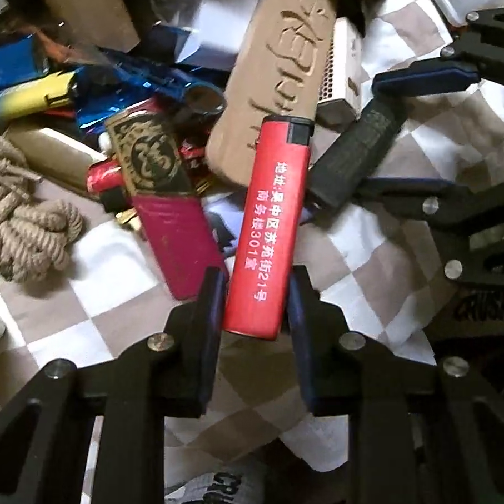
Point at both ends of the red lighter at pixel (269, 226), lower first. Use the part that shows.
(251, 337) and (286, 115)

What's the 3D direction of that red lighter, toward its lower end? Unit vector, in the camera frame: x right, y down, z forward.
(-0.16, 0.99, 0.06)

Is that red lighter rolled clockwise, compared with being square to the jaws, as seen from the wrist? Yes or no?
yes

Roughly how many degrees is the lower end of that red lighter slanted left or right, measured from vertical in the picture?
9 deg left

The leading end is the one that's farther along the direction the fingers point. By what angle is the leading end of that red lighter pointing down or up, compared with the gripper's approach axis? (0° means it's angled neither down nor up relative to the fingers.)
68 deg up

